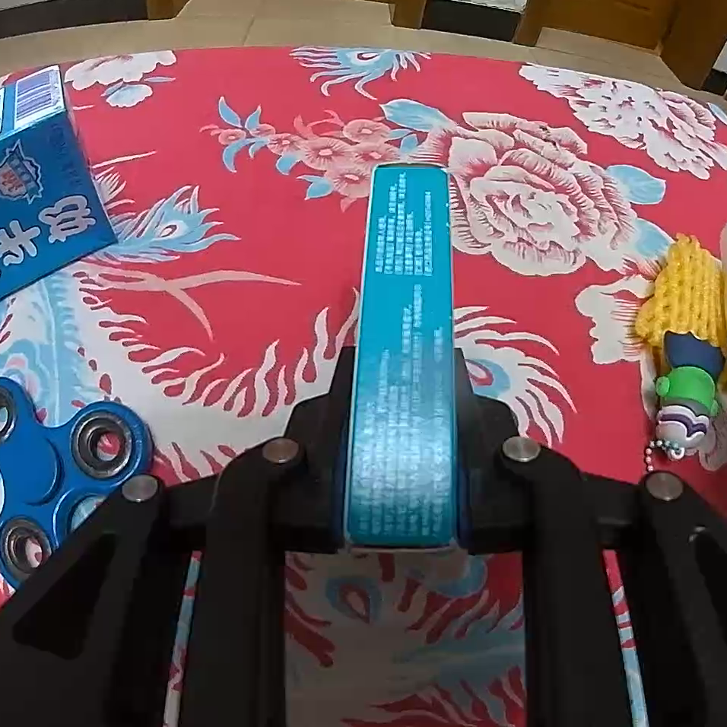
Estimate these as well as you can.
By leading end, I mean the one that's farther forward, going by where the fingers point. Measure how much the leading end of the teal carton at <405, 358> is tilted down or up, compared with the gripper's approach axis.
39 deg up

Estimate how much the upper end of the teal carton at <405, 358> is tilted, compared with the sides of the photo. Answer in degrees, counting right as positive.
2

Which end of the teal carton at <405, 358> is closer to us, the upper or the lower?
the lower end

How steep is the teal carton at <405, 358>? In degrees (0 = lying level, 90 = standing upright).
4 deg

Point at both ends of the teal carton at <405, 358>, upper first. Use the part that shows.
<413, 165> and <397, 549>

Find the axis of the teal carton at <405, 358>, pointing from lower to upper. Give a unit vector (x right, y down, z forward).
(0.08, -0.93, 0.35)

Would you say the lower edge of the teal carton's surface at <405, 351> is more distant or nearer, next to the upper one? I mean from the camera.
nearer

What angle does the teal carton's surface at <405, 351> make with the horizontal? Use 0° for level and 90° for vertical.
9 deg

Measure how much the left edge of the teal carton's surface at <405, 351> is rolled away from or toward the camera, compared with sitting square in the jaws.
1 deg toward the camera

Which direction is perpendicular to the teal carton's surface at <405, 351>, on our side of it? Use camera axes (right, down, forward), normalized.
(-0.05, -0.36, -0.93)

